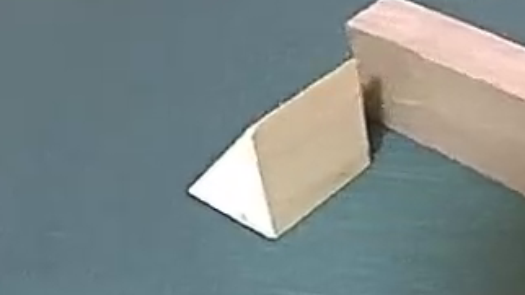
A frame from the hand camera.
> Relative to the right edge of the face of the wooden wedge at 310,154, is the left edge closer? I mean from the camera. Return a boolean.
True
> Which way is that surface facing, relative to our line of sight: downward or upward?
Down.
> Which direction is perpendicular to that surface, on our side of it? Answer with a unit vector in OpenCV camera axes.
x=0.67, y=0.34, z=-0.67
